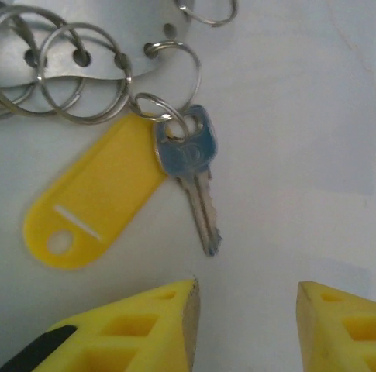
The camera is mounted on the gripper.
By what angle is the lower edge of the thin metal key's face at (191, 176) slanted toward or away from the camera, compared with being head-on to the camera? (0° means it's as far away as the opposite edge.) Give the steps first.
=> Normal (right, down, forward): (0.59, 0.12, -0.80)
Result: 7 deg away
